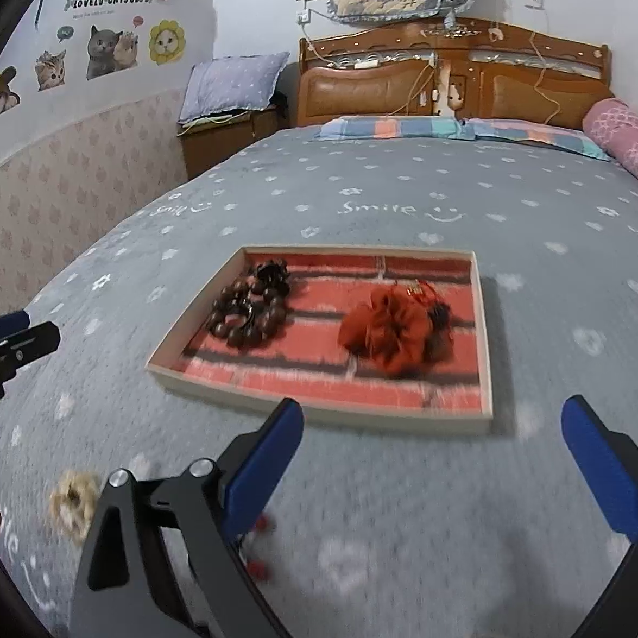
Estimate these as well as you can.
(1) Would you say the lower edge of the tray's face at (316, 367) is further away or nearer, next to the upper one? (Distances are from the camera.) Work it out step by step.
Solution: Normal (right, down, forward): (-0.18, -0.75, -0.63)
Result: nearer
